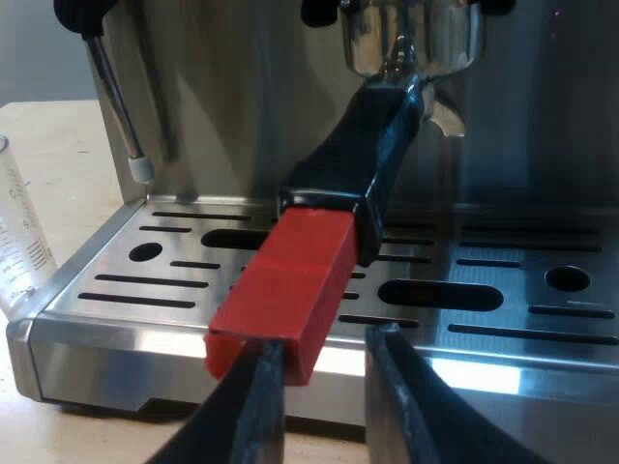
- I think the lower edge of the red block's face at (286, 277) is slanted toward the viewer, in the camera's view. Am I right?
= yes
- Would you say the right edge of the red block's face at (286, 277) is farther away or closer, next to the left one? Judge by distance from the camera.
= closer
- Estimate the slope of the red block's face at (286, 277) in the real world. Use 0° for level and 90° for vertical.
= 0°
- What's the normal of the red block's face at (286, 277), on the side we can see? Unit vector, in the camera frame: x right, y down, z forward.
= [-0.14, -0.82, -0.55]
